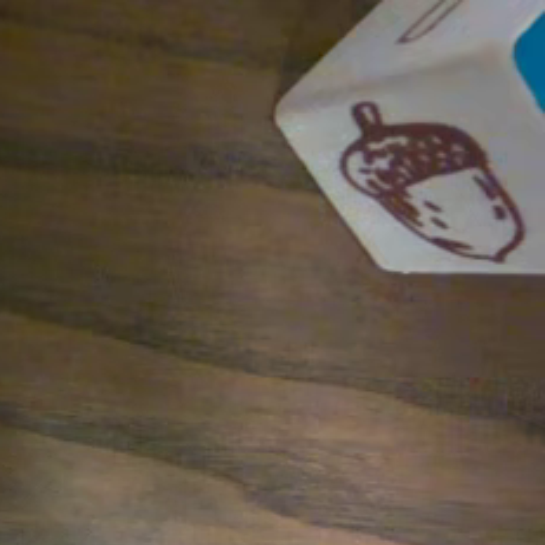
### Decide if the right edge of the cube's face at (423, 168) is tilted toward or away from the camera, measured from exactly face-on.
Toward

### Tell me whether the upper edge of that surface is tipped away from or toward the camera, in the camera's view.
Toward

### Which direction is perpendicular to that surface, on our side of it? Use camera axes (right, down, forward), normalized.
x=-0.61, y=0.66, z=-0.44

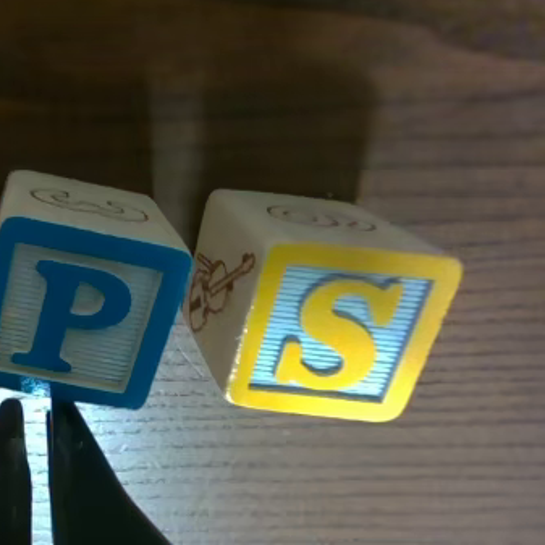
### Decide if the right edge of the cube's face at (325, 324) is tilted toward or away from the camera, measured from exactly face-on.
Away

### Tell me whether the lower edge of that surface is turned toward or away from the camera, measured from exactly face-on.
Away

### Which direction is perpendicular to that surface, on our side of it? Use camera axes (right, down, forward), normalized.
x=0.38, y=0.37, z=-0.85

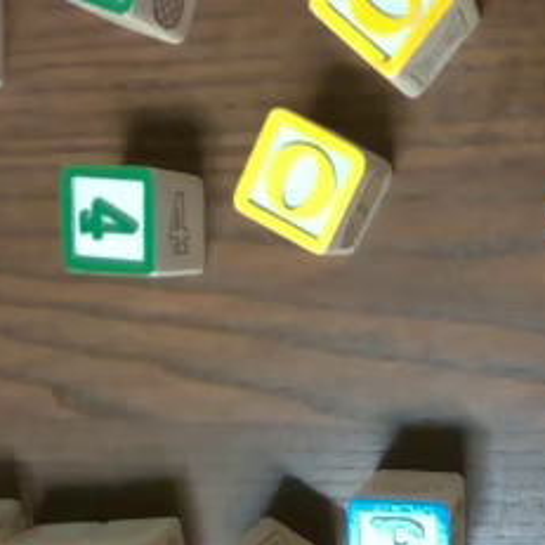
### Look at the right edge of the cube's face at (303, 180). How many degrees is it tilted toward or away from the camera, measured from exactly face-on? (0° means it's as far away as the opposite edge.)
21 degrees toward

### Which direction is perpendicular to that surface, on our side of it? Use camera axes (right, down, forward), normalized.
x=-0.39, y=0.03, z=-0.92

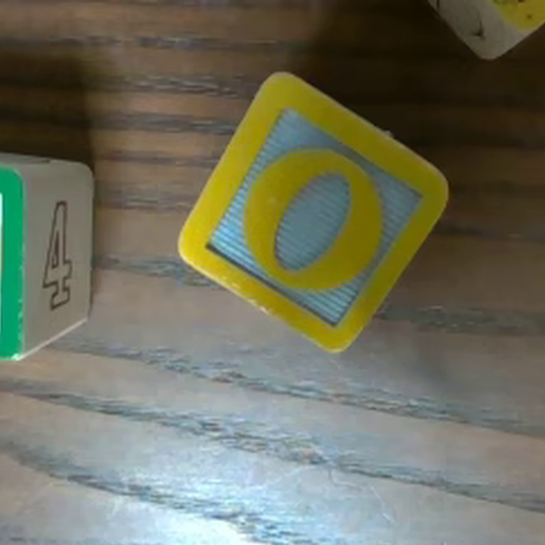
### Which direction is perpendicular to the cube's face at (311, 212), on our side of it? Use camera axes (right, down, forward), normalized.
x=-0.12, y=0.15, z=-0.98

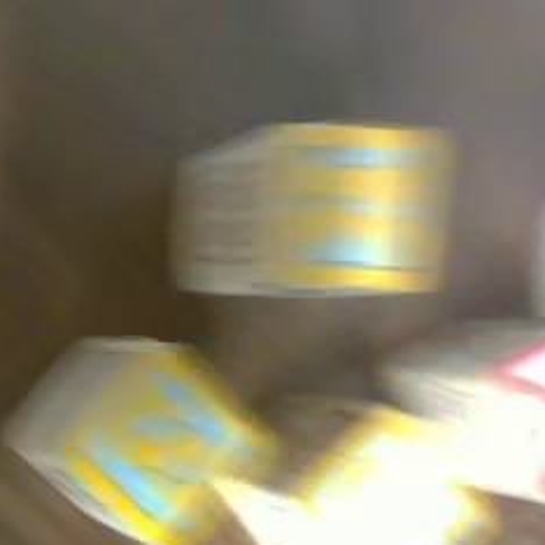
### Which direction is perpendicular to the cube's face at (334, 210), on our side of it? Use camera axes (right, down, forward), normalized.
x=0.59, y=-0.03, z=-0.81

